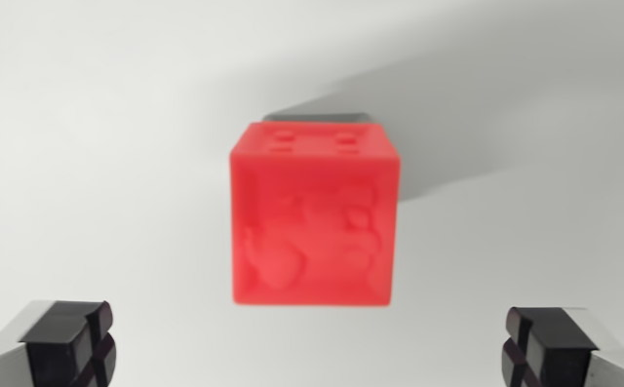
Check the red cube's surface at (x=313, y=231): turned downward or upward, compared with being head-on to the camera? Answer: downward
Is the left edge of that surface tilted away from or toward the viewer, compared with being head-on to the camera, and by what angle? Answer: 0°
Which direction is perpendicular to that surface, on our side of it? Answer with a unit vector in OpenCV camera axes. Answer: x=0.00, y=0.28, z=-0.96
